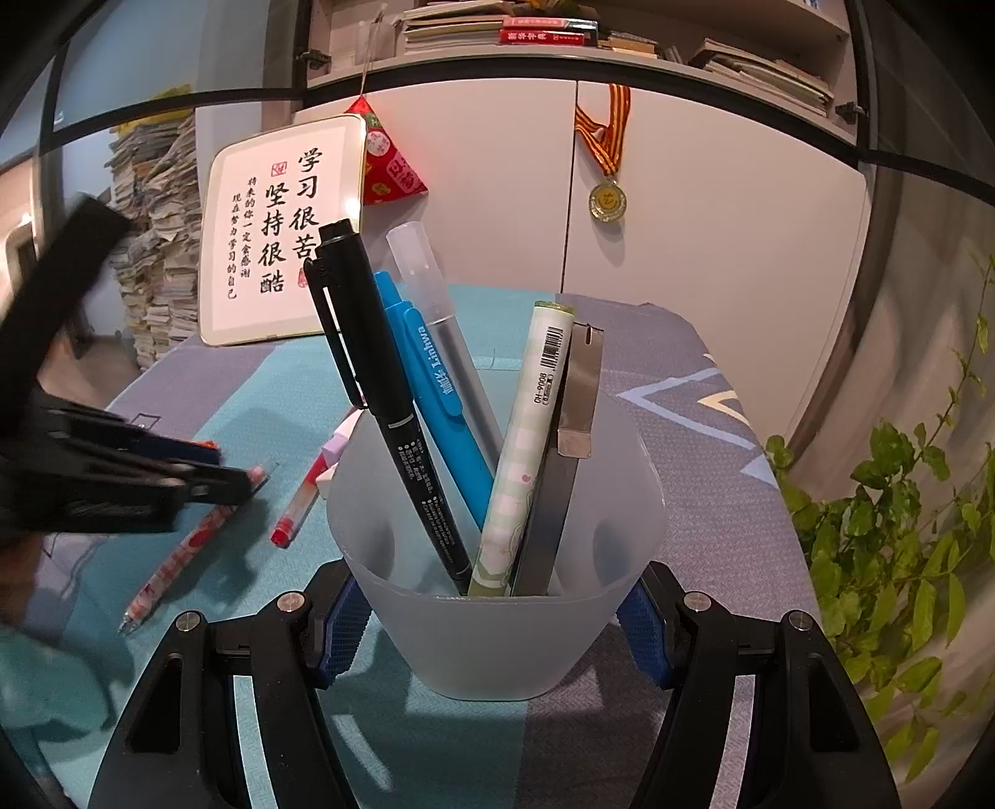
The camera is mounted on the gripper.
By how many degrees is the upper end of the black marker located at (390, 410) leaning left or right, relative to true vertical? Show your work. Ends: upper (324, 225); lower (473, 590)
Axis, lower to upper (right, down, forward): (-0.27, -0.89, -0.36)
Up: (0.03, -0.82, -0.58)
Result: 13 deg left.
